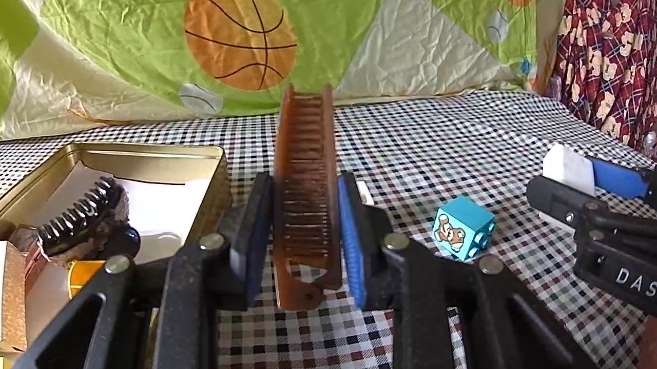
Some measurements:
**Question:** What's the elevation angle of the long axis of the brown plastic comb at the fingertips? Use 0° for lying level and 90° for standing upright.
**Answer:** 36 degrees

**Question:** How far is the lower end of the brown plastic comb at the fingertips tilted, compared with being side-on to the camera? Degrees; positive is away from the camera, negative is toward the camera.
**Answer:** -19

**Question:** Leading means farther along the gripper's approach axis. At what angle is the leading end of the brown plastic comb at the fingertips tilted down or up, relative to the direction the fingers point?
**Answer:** 41 degrees up

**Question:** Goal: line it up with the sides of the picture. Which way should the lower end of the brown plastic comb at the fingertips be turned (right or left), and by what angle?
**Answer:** 0 degrees

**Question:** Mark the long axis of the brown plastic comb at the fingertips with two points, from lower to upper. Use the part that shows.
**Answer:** (306, 310) and (306, 85)

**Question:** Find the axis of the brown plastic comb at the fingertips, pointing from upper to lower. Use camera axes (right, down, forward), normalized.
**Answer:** [0.03, 0.94, -0.33]

